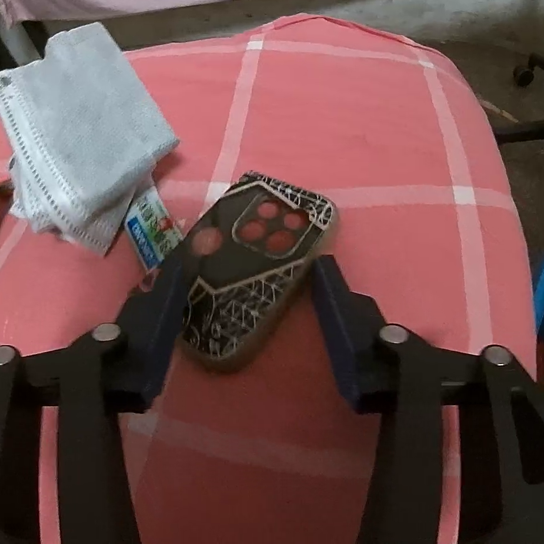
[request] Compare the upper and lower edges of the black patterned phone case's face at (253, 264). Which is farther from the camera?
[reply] Upper.
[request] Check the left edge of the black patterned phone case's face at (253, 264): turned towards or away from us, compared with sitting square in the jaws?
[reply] Away.
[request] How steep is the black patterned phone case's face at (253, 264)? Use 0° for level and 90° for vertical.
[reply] 1°.
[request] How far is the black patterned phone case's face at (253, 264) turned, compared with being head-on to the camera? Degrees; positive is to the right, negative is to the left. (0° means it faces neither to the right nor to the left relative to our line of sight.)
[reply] -11
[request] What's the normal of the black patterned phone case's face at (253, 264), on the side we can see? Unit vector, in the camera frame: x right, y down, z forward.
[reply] x=-0.12, y=-0.44, z=-0.89
